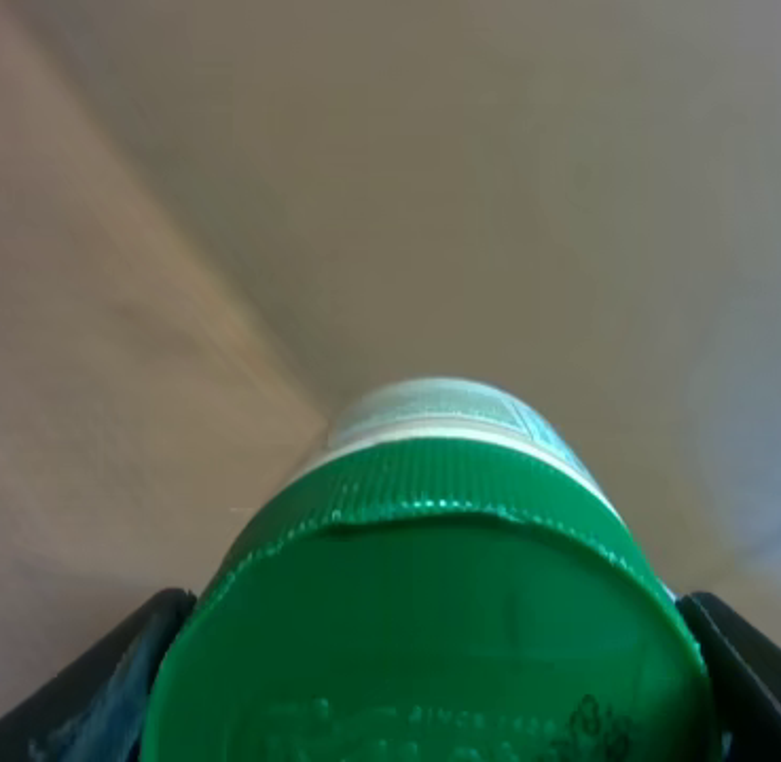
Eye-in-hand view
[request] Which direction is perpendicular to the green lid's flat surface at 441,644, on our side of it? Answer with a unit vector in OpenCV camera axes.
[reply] x=0.00, y=0.05, z=-1.00
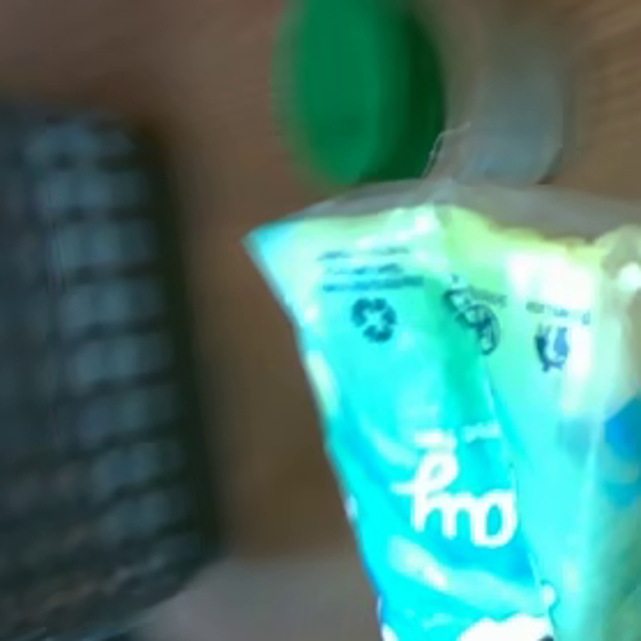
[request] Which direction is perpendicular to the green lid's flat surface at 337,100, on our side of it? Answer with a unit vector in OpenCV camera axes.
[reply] x=-0.86, y=0.14, z=-0.49
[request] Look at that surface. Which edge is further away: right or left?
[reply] Left.
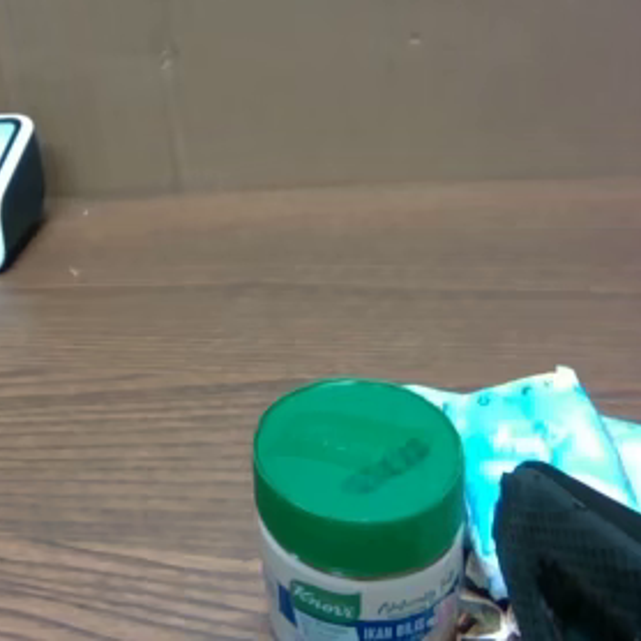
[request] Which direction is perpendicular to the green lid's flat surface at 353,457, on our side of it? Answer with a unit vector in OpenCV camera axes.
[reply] x=-0.04, y=-0.80, z=-0.60
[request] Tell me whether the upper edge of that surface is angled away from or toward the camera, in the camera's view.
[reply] Away.
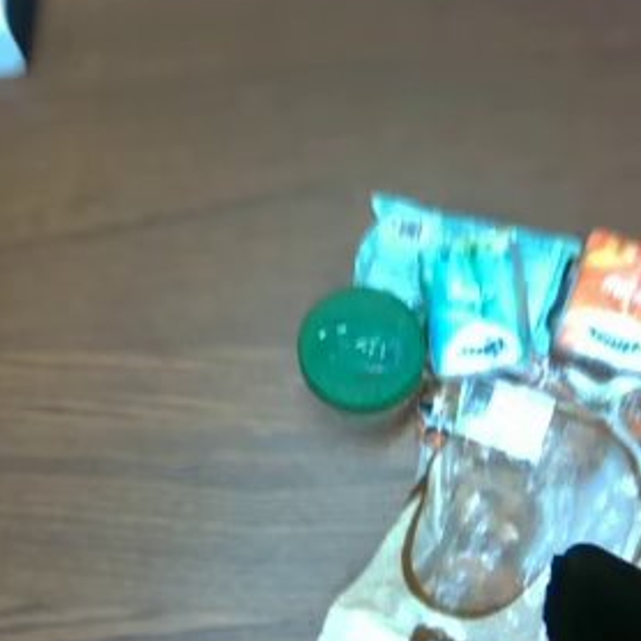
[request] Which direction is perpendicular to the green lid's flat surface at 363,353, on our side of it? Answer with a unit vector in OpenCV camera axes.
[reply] x=-0.08, y=-0.23, z=-0.97
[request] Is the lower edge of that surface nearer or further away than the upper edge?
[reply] Nearer.
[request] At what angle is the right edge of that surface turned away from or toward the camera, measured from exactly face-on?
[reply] 2° toward.
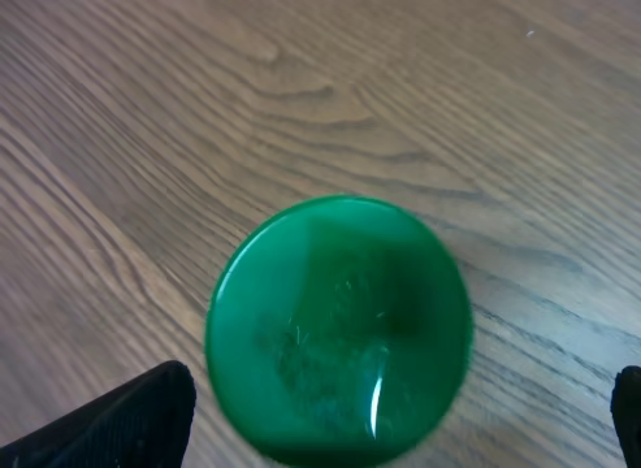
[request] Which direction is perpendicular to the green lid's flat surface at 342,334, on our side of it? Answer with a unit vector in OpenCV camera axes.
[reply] x=-0.31, y=-0.23, z=-0.92
